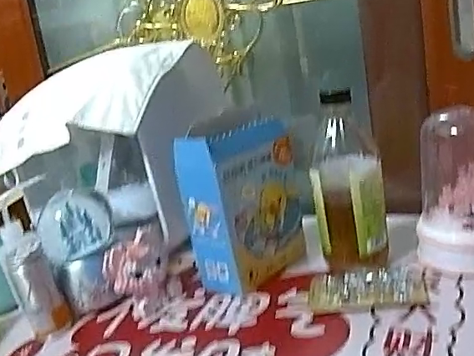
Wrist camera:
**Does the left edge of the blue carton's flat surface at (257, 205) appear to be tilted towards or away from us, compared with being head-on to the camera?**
towards

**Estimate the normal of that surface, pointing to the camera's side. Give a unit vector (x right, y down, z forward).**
x=0.73, y=0.01, z=-0.69

